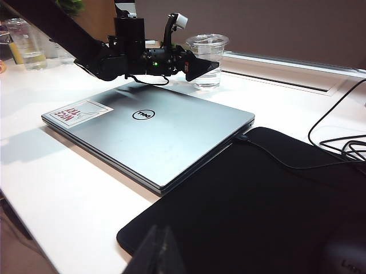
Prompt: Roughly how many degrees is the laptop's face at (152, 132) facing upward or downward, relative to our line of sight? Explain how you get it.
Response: Normal (right, down, forward): (-0.06, -0.85, -0.53)
Result: Upward by 60°.

